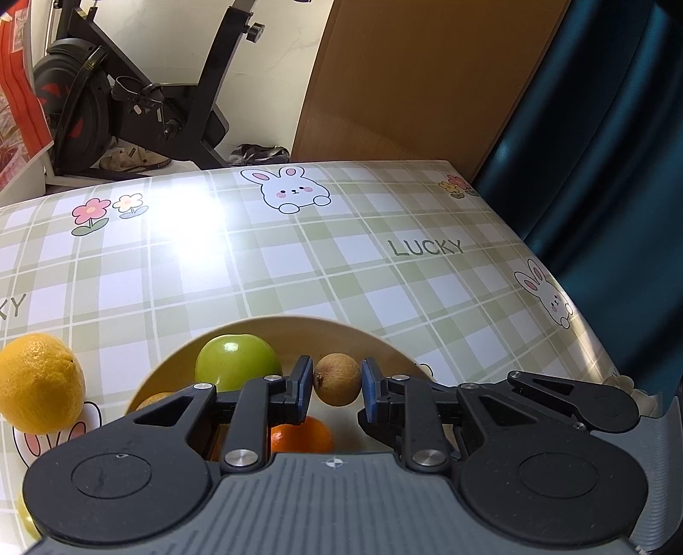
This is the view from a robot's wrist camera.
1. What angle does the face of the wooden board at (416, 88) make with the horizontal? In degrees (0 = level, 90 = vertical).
89 deg.
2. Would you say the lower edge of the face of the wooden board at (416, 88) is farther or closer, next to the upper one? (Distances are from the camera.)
Farther.
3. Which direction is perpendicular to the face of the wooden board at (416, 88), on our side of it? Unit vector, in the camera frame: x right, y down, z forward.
(-0.06, 0.75, -0.65)
